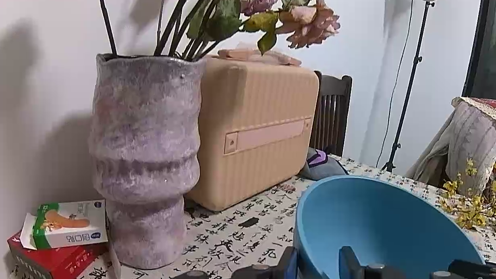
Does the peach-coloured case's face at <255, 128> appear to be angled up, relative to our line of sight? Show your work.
Normal (right, down, forward): x=0.77, y=0.25, z=-0.59
Result: no
